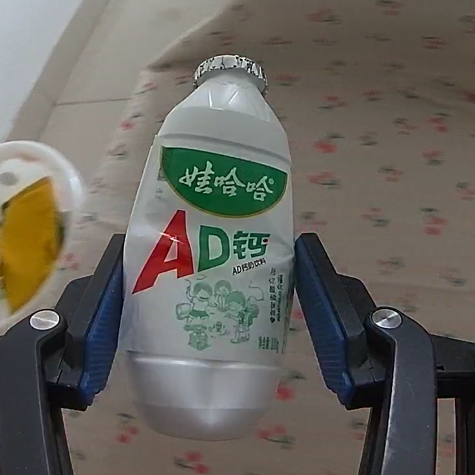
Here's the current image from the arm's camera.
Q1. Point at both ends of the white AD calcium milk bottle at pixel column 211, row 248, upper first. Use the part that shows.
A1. column 225, row 54 and column 197, row 438

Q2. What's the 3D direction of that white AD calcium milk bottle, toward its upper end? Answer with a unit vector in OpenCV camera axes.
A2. [0.05, -0.98, 0.17]

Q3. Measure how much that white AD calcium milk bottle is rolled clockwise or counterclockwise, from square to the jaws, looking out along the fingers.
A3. CW by 5°.

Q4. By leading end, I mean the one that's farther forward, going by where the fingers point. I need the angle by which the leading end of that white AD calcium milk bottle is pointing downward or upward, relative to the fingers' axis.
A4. Up by 52°.

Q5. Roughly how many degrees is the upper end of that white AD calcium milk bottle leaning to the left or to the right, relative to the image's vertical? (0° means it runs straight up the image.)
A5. Right by 4°.

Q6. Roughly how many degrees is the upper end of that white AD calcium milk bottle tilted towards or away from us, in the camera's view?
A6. Away by 10°.

